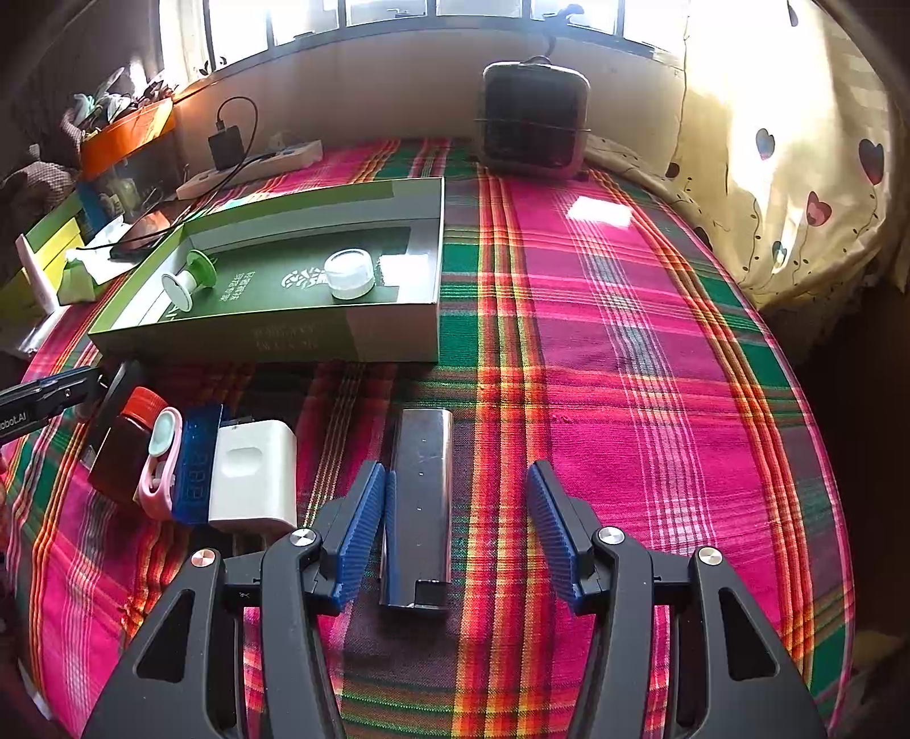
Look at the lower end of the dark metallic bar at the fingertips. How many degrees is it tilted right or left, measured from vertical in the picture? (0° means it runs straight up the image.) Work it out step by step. Ends: lower [412, 612]; upper [425, 406]
Result: 4 deg left
